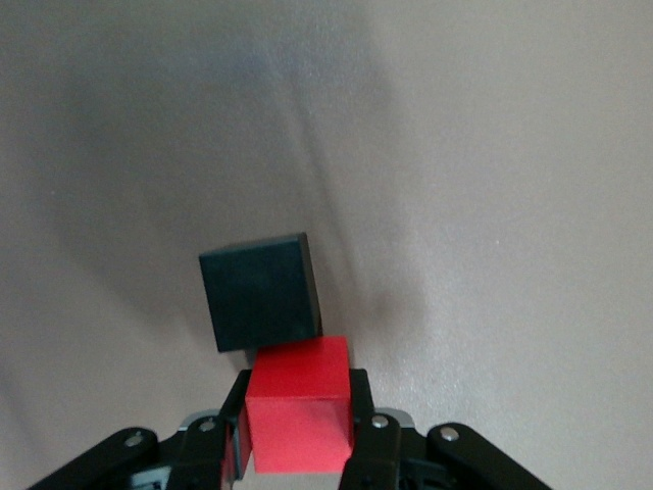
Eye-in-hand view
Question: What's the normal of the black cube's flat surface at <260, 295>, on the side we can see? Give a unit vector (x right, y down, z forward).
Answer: x=-0.01, y=0.14, z=-0.99

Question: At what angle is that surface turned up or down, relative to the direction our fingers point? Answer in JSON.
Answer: {"direction": "down", "degrees": 2}

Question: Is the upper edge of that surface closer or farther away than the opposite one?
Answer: Closer.

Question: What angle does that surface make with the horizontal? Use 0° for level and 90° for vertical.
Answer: 3°.

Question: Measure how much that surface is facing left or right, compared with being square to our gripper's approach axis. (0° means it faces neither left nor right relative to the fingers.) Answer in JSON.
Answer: {"direction": "left", "degrees": 1}

